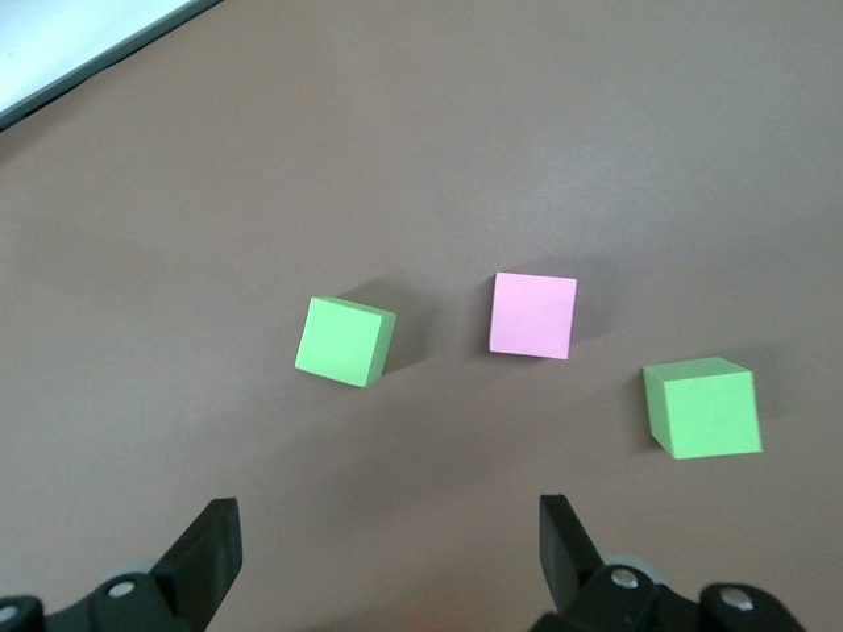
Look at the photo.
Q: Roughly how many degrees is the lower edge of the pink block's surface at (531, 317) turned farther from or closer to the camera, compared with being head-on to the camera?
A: Farther by 5 degrees
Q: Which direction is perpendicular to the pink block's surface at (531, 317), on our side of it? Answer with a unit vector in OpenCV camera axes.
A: x=-0.17, y=0.09, z=-0.98
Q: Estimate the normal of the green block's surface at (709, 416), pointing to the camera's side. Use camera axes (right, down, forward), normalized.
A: x=-0.18, y=0.04, z=-0.98
